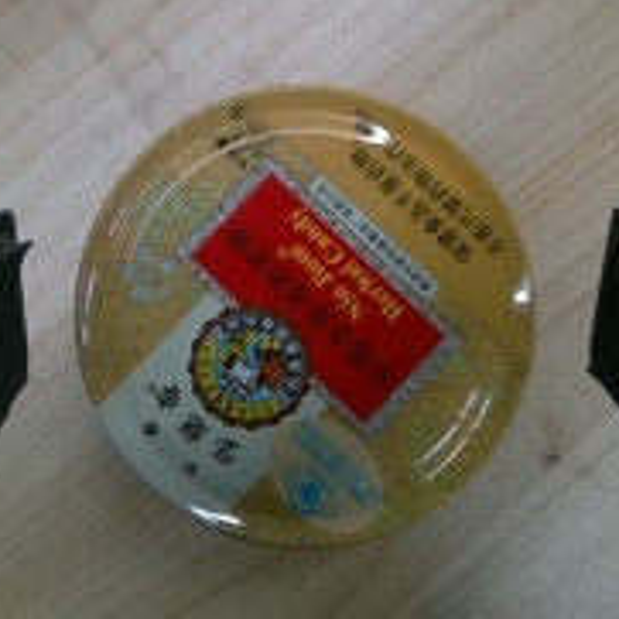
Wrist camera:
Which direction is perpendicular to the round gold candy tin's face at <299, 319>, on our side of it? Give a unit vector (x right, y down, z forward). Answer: (0.05, 0.06, -1.00)
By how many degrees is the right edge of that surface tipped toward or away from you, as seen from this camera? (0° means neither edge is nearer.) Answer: Away from me by 2 degrees.
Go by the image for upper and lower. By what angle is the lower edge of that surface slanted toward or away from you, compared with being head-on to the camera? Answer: Away from me by 4 degrees.
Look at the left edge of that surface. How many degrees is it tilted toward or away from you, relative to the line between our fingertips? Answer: Away from me by 3 degrees.
